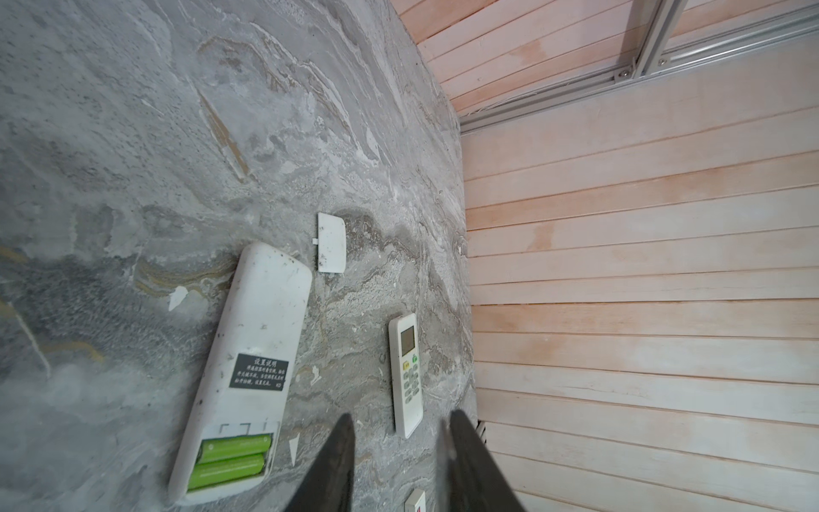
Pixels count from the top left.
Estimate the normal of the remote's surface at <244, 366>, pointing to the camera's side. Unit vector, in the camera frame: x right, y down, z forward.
[0.90, -0.05, -0.44]

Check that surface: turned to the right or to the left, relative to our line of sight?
Right.

